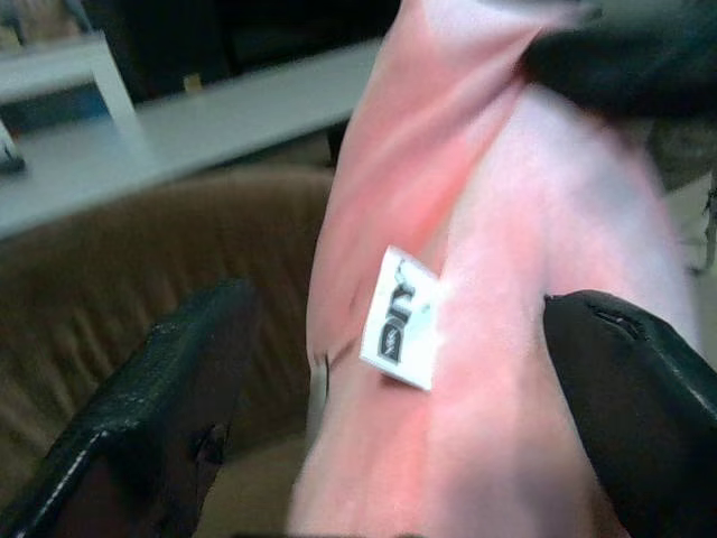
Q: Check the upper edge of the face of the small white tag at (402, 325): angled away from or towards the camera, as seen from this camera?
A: Away from the camera.
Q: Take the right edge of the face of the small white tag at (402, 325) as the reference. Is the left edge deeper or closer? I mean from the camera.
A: Closer.
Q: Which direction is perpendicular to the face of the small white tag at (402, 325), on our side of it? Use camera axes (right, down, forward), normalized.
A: (0.42, -0.42, -0.80)
